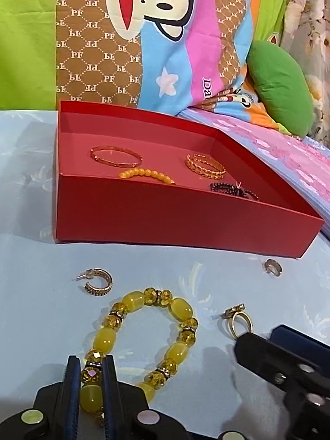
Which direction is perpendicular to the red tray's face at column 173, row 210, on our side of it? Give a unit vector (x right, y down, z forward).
x=0.28, y=0.62, z=-0.74
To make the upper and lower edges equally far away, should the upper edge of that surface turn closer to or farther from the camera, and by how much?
Turn it 38° farther from the camera
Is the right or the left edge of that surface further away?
The right edge
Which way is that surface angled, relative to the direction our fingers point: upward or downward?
Downward
